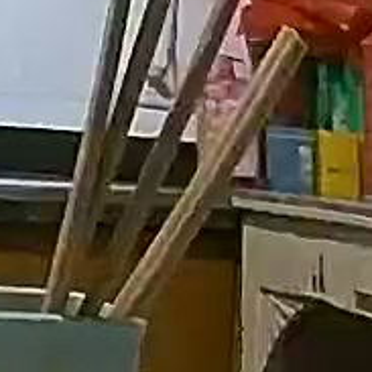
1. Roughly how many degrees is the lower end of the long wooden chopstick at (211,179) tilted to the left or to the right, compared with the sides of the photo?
32 degrees to the left
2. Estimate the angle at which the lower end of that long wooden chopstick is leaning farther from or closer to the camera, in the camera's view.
2 degrees farther from the camera
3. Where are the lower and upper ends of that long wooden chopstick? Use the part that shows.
(118,323) and (299,34)
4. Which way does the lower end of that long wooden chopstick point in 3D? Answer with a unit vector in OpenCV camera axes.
(-0.57, 0.82, 0.06)
